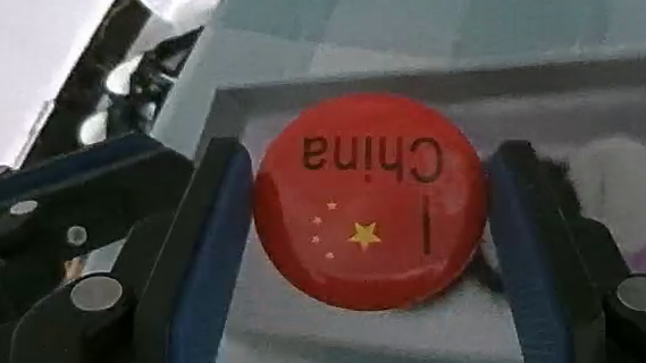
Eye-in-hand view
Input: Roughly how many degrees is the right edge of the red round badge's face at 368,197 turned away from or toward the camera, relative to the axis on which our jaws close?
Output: 0°
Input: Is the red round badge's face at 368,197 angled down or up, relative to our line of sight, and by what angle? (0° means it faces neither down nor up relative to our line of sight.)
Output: 17° up
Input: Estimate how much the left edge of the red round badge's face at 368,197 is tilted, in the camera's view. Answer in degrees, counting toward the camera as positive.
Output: 0
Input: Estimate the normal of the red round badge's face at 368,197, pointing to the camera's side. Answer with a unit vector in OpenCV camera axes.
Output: (-0.06, -0.32, -0.95)
